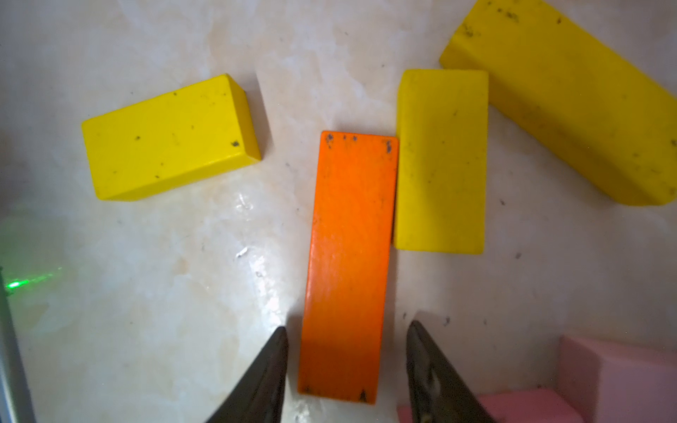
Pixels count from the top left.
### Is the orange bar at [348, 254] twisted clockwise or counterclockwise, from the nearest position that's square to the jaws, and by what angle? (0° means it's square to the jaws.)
4° clockwise

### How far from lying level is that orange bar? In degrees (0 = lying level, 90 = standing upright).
1°

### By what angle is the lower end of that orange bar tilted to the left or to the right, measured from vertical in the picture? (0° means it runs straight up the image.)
3° to the left

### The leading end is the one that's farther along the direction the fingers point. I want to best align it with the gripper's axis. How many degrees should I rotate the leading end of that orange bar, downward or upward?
turn it 62° downward

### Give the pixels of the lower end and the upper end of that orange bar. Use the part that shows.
[339, 399] and [356, 133]

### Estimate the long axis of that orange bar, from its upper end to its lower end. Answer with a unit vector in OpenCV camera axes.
(-0.07, 1.00, -0.01)

